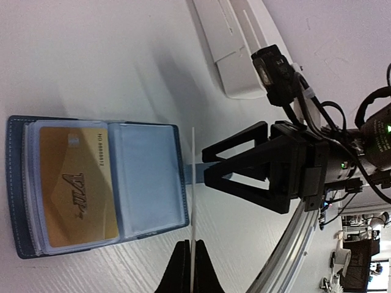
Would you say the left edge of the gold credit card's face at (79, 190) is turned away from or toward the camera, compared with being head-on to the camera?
Toward.
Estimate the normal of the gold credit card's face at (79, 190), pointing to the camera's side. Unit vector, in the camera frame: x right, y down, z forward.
x=0.66, y=-0.19, z=-0.72
